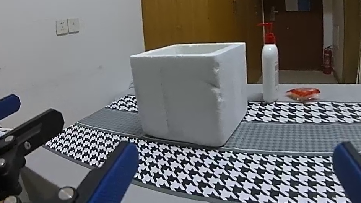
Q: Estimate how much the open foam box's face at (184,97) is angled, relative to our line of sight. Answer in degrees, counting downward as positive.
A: 21
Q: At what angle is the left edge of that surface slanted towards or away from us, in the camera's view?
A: Away by 30 degrees
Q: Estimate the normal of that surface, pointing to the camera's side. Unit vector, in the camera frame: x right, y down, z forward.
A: [-0.49, 0.33, -0.81]
